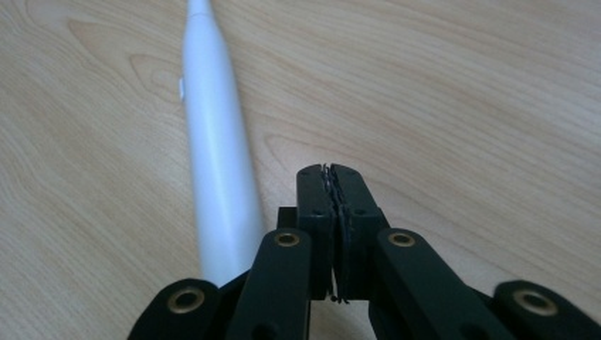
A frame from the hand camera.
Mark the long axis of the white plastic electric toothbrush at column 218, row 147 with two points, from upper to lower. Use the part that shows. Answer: column 197, row 0 and column 237, row 282
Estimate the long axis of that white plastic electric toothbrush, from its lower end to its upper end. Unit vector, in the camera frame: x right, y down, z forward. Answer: (-0.23, -0.90, 0.38)
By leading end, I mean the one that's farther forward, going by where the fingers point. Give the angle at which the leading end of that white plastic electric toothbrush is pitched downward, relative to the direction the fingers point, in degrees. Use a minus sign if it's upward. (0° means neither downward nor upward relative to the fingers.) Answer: -49
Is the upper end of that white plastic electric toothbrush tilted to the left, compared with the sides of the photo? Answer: Yes
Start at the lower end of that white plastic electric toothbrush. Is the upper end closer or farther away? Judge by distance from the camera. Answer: Farther away
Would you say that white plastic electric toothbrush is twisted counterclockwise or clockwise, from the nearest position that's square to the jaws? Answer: CCW
